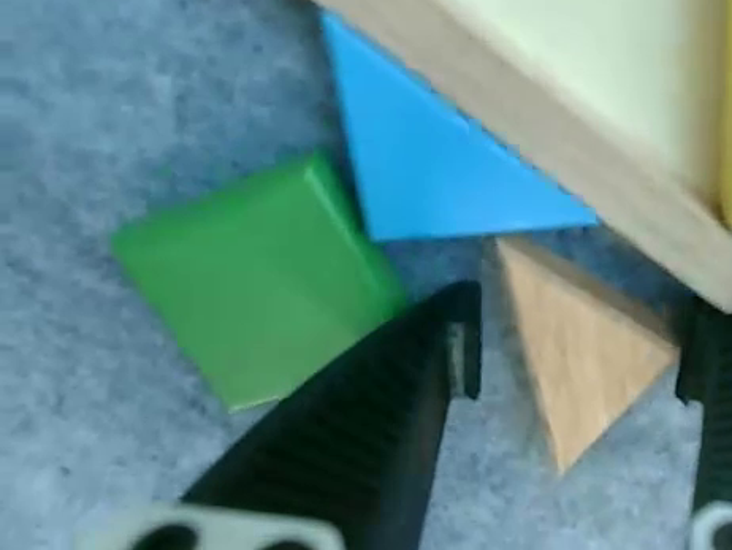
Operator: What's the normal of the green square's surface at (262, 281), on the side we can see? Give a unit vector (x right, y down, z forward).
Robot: x=-0.19, y=0.56, z=-0.81
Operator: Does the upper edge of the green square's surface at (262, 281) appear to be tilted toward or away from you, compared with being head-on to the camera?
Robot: toward
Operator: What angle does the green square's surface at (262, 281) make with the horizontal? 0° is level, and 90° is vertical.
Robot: 1°
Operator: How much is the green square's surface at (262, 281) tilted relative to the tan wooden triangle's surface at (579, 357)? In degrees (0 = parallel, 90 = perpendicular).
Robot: 6°
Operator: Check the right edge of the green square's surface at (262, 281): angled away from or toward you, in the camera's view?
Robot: toward
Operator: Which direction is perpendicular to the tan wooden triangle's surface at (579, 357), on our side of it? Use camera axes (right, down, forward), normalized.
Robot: x=-0.19, y=0.47, z=-0.86
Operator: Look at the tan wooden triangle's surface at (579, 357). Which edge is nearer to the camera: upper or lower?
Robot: upper
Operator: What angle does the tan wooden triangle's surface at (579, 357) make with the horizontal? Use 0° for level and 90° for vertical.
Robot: 7°
